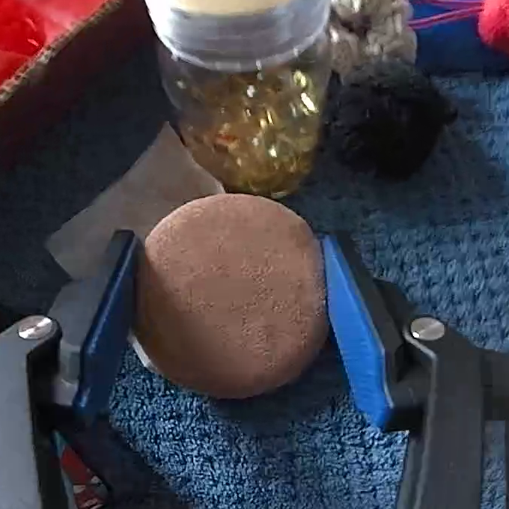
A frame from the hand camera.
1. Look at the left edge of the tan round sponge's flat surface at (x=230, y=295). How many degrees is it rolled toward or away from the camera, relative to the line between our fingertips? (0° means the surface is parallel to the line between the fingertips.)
Away by 1 deg.
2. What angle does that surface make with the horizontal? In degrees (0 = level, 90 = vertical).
7 deg.
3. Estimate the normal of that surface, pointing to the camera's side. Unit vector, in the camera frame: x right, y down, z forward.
x=0.04, y=-0.18, z=-0.98
